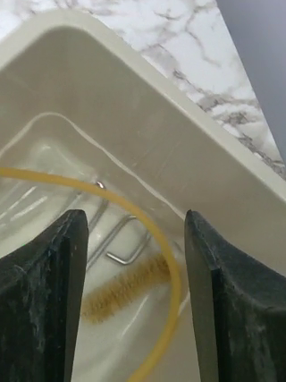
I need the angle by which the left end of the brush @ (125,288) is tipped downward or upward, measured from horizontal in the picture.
33° down
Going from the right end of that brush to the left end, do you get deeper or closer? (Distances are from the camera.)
closer
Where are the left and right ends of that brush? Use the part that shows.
(81,317) and (166,261)
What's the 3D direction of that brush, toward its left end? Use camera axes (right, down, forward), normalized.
x=-0.82, y=0.46, z=-0.35
